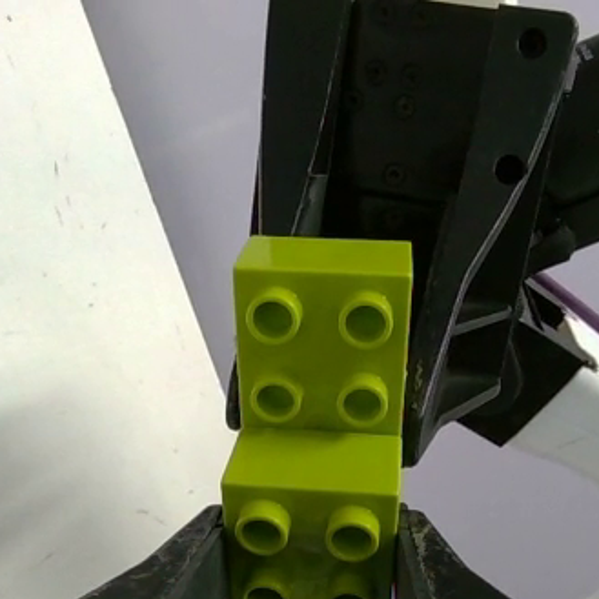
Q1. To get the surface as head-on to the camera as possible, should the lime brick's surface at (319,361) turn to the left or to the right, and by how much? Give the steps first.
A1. Normal (right, down, forward): (-0.11, 0.25, -0.96)
Result: turn it 5° right

